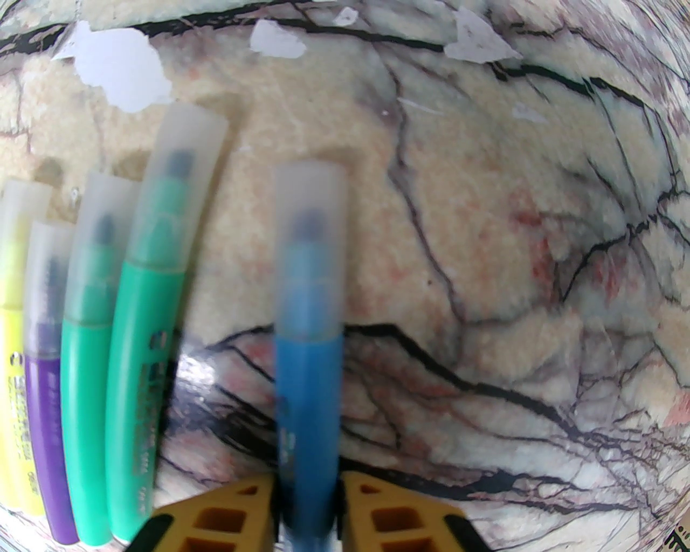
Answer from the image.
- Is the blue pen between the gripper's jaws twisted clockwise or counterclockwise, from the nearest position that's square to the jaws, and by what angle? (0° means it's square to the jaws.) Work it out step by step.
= Ends: upper (311, 160); lower (305, 551)
Axis, lower to upper (right, down, forward): (0.02, -1.00, -0.06)
Fingers: (-0.08, -0.45, 0.89)
Result: 2° clockwise
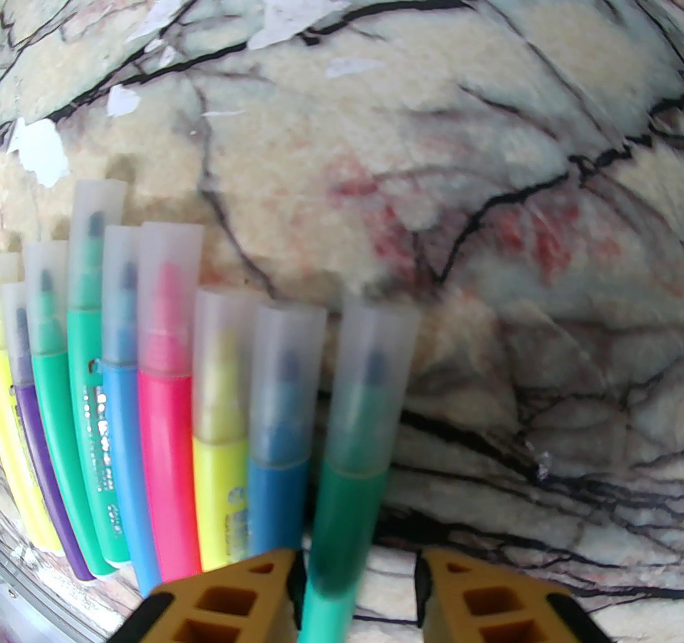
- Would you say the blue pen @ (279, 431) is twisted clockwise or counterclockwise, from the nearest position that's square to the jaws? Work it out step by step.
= Ends: upper (291, 303); lower (273, 557)
Axis, lower to upper (right, down, forward): (0.12, -0.98, -0.13)
Fingers: (0.04, -0.45, 0.89)
Result: clockwise
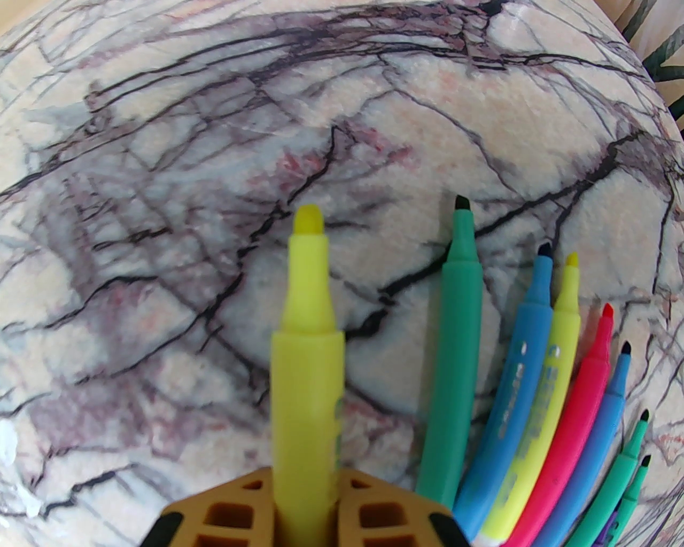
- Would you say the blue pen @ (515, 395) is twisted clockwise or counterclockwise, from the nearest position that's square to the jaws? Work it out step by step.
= Ends: upper (544, 242); lower (456, 537)
Axis, lower to upper (right, down, forward): (0.29, -0.94, 0.19)
Fingers: (-0.08, -0.45, 0.89)
Result: clockwise
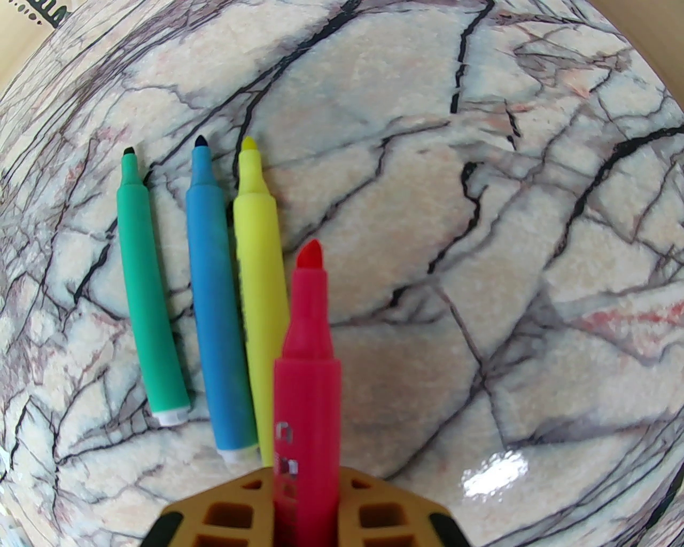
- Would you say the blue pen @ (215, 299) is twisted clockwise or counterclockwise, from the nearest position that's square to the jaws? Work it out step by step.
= Ends: upper (204, 135); lower (241, 460)
Axis, lower to upper (right, down, forward): (-0.18, -0.97, 0.19)
Fingers: (-0.08, -0.45, 0.89)
Result: counterclockwise
